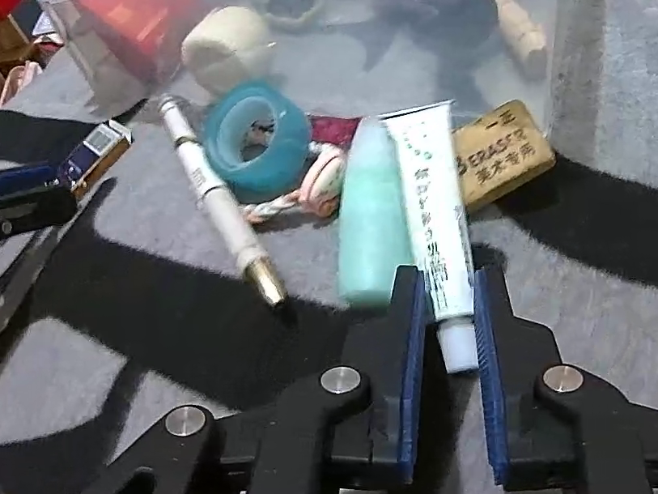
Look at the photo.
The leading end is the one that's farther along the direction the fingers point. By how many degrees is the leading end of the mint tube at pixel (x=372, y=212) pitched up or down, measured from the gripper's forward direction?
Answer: Up by 39°
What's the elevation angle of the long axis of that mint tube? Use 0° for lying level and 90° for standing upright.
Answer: 7°
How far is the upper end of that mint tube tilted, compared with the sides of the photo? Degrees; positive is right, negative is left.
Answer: 0
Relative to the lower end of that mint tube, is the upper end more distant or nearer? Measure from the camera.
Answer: More distant
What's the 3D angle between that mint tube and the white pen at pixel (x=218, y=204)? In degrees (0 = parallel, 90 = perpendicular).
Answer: 38°
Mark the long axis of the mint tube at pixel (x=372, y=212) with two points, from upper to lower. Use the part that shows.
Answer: (x=374, y=117) and (x=372, y=307)
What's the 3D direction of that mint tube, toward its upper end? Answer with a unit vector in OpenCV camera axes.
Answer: x=0.05, y=-0.90, z=0.44
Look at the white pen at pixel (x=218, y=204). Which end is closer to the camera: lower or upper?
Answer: The lower end
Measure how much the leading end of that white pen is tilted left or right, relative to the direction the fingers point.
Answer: Left by 42°
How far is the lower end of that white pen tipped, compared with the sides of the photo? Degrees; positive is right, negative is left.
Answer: 30
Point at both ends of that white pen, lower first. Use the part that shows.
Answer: (x=281, y=305) and (x=163, y=98)
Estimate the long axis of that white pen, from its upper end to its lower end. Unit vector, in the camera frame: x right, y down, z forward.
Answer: x=0.50, y=0.60, z=-0.63
